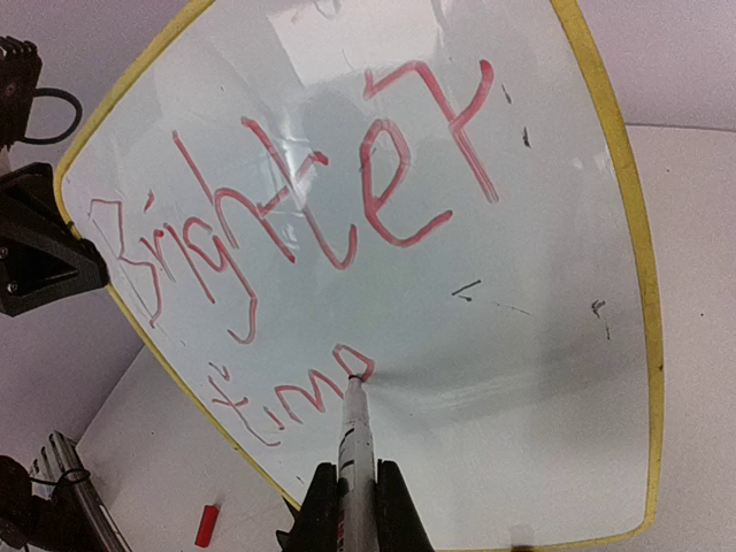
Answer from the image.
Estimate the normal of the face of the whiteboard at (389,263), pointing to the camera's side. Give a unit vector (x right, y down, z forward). [-0.28, 0.49, -0.82]
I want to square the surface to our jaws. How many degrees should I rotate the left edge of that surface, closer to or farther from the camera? Turn it 17 degrees closer to the camera
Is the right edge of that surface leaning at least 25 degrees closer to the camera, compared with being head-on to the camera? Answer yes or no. No
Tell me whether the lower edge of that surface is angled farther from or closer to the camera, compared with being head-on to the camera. Farther from the camera
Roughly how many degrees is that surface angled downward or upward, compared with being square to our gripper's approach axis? 5 degrees downward
